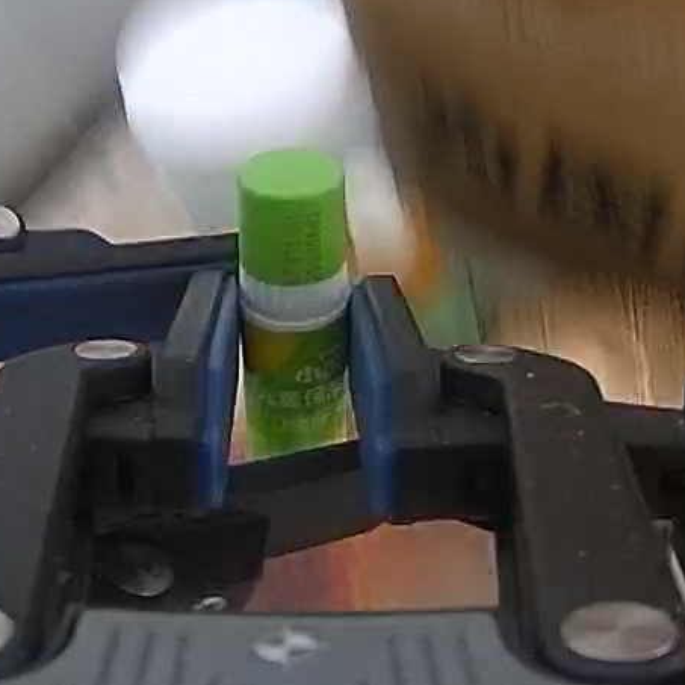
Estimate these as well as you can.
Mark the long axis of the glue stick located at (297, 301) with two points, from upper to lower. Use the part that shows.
(289, 148) and (306, 453)
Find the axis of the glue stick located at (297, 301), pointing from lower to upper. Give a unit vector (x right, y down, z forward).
[-0.02, -0.78, -0.62]
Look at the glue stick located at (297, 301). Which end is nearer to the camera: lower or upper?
the upper end
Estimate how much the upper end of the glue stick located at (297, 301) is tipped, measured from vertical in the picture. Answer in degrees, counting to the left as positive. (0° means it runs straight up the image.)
3
